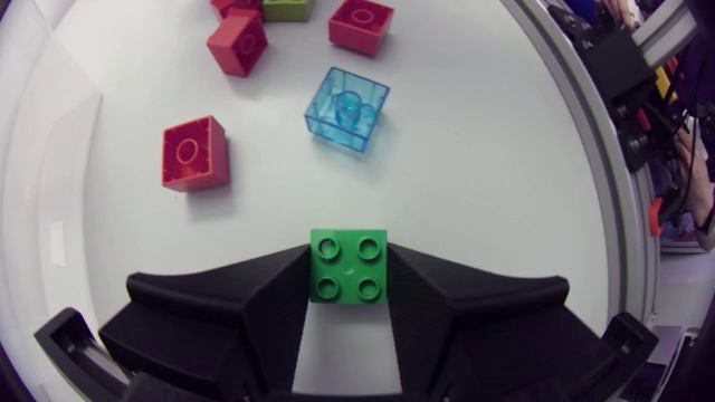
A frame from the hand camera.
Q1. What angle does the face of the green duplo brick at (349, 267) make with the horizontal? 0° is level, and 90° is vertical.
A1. 5°

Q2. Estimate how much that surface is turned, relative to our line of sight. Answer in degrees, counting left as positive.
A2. 0

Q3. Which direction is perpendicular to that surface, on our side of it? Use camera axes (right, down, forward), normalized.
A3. (0.04, -0.08, -1.00)

